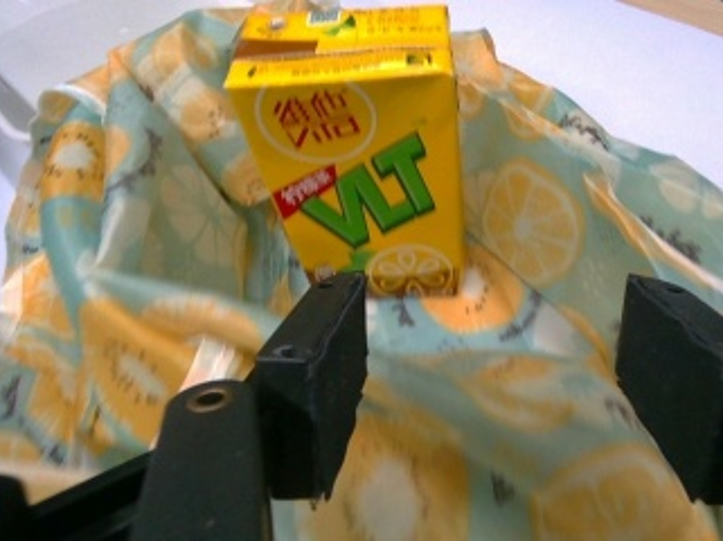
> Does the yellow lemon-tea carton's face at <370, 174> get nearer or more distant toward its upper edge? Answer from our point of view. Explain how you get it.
Normal (right, down, forward): (-0.06, 0.78, -0.62)
Result: Nearer.
